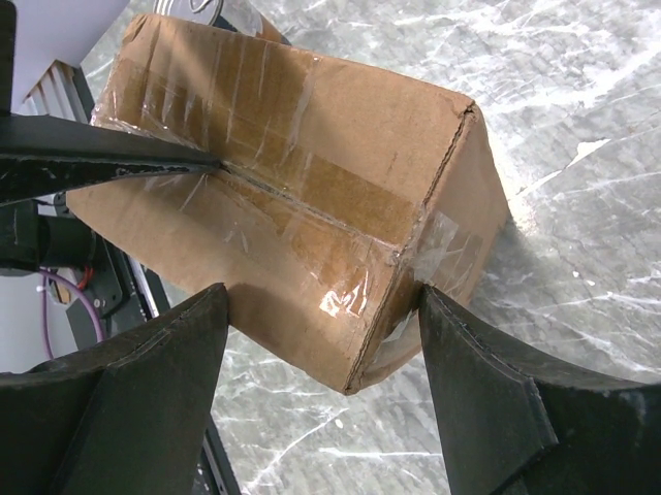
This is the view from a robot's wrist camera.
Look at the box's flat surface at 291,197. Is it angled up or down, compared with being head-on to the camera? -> Up
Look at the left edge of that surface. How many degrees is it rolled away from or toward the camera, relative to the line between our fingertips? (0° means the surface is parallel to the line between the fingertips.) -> Away by 25 degrees
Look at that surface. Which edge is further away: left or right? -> Left
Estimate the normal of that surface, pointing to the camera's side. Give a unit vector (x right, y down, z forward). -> (-0.45, -0.08, -0.89)
